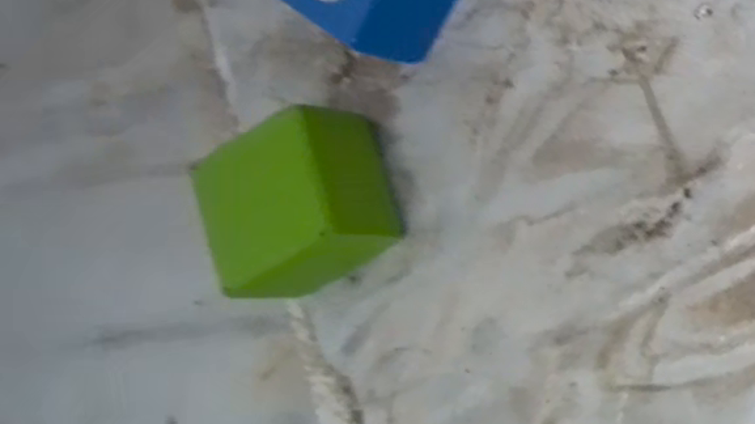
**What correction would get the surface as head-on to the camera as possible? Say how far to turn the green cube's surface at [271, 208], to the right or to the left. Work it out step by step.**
Normal (right, down, forward): [-0.79, -0.08, -0.61]
Result: turn it 56 deg to the right

